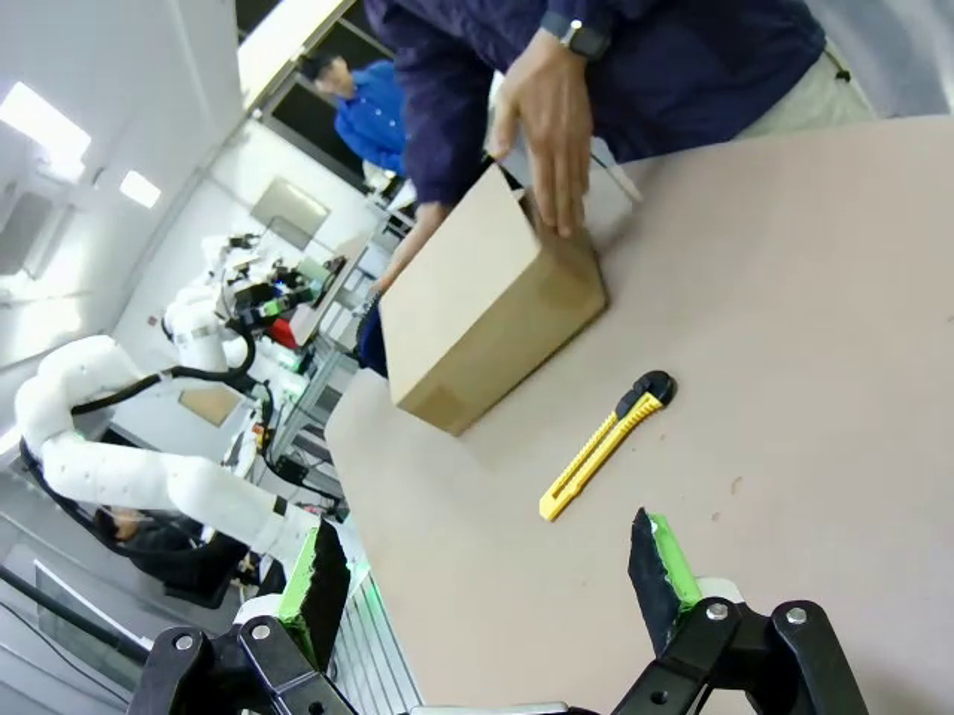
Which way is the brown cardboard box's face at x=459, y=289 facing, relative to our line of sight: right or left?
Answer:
Left
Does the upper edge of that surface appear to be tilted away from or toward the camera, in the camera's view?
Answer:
Away
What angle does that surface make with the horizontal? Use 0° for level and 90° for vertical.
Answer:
12 degrees
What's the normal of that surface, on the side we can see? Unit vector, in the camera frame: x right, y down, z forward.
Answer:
x=-0.74, y=-0.39, z=-0.55
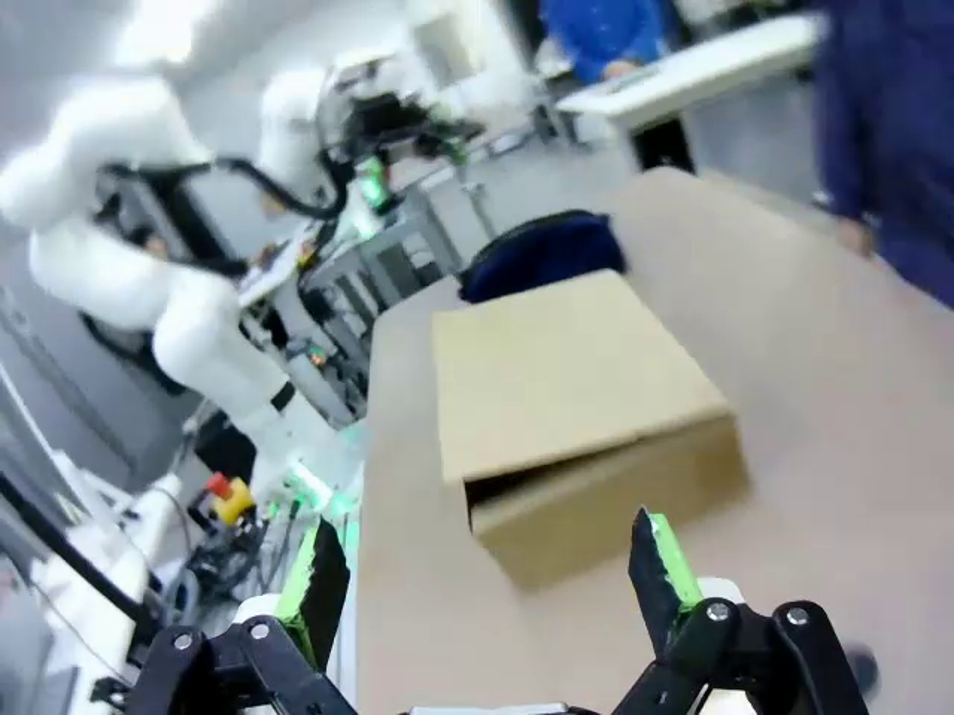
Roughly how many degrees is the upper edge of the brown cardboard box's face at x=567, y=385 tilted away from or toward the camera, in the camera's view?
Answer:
Away by 56 degrees
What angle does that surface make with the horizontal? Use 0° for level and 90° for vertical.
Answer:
14 degrees
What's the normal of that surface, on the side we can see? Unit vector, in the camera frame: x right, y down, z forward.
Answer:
x=-0.25, y=-0.84, z=-0.48
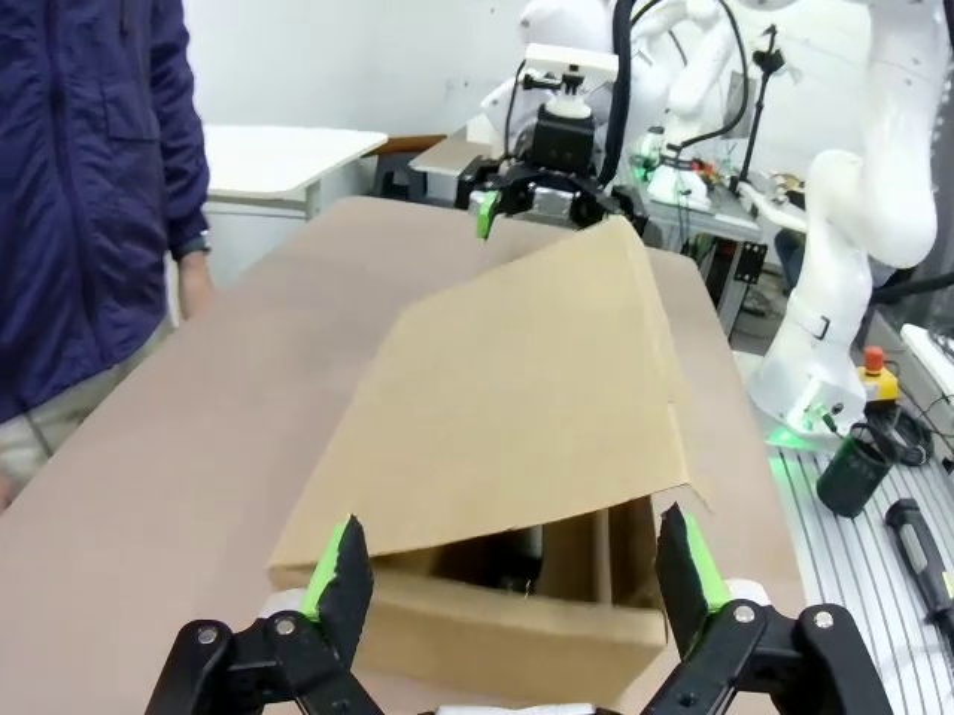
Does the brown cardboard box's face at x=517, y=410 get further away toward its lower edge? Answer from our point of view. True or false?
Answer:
False
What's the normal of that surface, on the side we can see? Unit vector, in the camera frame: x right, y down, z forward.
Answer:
x=-0.48, y=-0.75, z=-0.45
